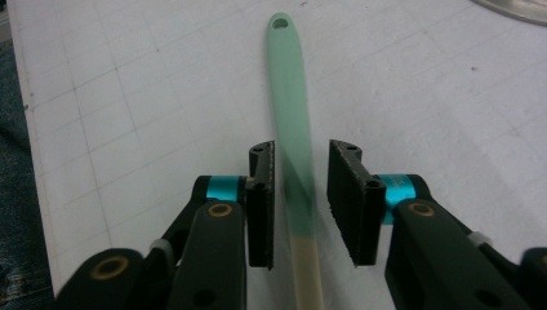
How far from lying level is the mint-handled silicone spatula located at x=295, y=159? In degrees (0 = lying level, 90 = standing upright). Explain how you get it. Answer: Ends: lower x=310, y=309; upper x=280, y=13
Axis, upper to lower (right, down, forward): [0.07, 0.94, -0.34]
Up: [-0.11, -0.33, -0.94]
Result: 0°
